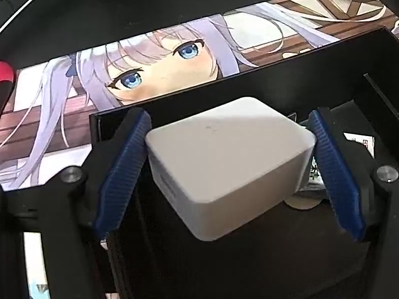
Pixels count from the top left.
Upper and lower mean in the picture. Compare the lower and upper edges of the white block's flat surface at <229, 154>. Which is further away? the upper edge
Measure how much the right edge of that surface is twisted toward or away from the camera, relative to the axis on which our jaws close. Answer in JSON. {"direction": "toward", "degrees": 3}
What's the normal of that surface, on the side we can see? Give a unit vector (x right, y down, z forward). (-0.10, -0.66, -0.74)
